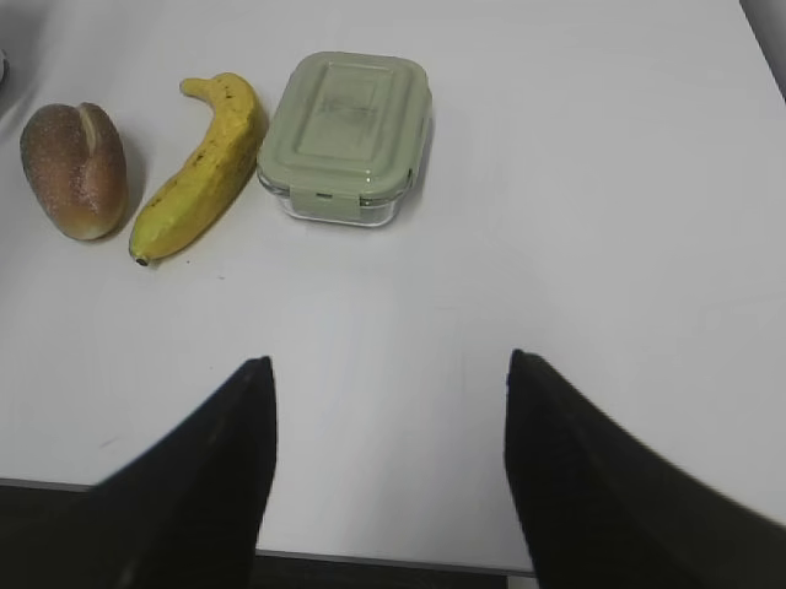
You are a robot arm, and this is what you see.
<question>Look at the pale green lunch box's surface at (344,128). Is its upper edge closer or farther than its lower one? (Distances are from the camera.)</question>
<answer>farther</answer>
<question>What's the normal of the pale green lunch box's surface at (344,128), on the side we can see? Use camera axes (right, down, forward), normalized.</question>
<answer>x=0.00, y=-0.53, z=-0.85</answer>
